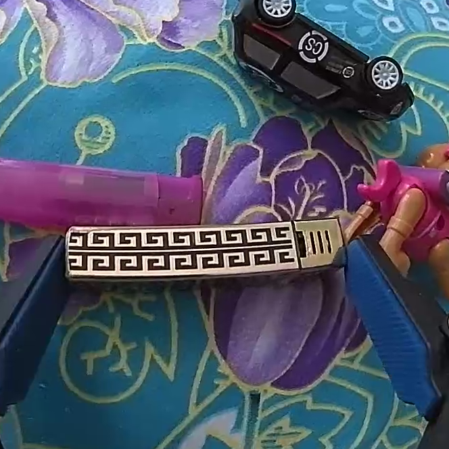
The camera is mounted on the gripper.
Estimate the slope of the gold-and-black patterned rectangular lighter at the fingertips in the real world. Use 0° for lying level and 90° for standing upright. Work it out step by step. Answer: Ends: left (x=65, y=253); right (x=343, y=244)
Axis, right to left (right, down, forward): [-0.99, 0.03, -0.17]
Up: [0.20, -0.24, -0.95]
Result: 2 degrees
